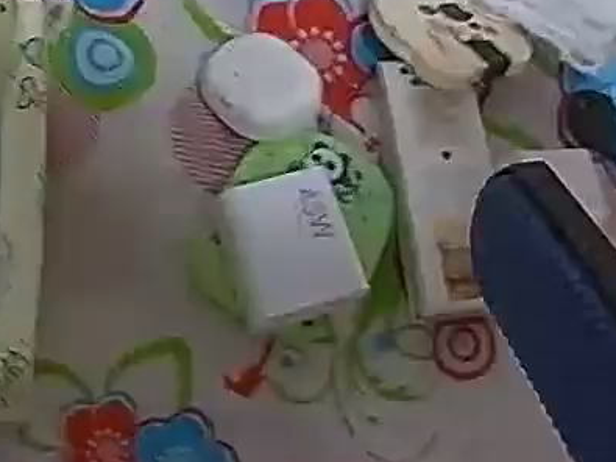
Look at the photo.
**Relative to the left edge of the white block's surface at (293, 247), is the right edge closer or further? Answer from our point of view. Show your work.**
Normal (right, down, forward): (0.24, -0.33, -0.91)
Result: Further.

